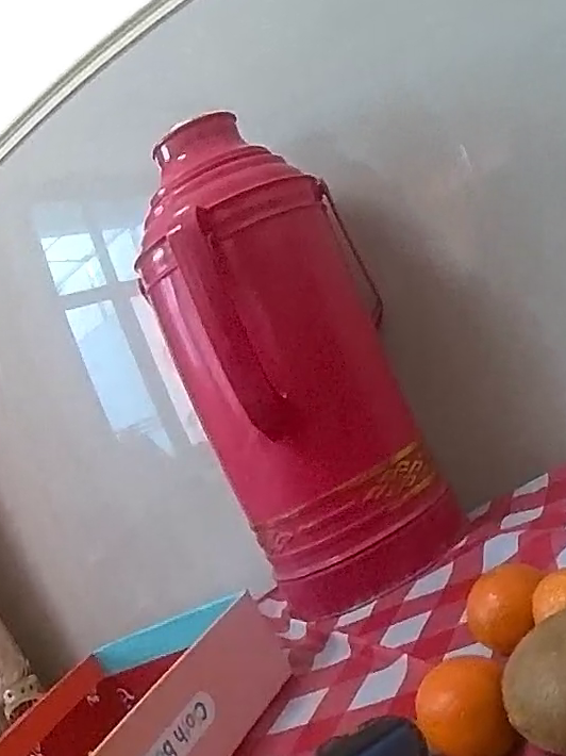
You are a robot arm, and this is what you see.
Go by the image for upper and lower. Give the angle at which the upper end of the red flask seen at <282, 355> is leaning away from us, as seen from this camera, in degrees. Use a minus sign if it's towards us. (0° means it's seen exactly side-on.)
2
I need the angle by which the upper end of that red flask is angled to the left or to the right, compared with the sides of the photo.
left by 20 degrees
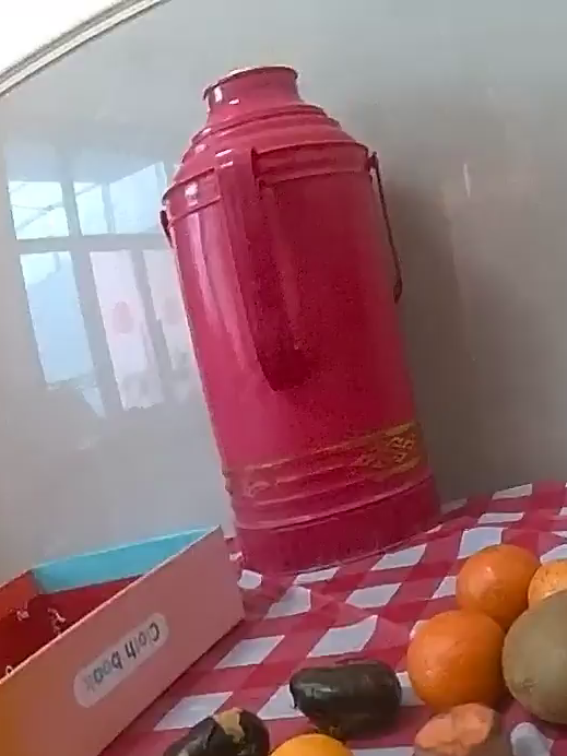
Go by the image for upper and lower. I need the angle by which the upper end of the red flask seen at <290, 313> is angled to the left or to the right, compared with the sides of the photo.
left by 11 degrees
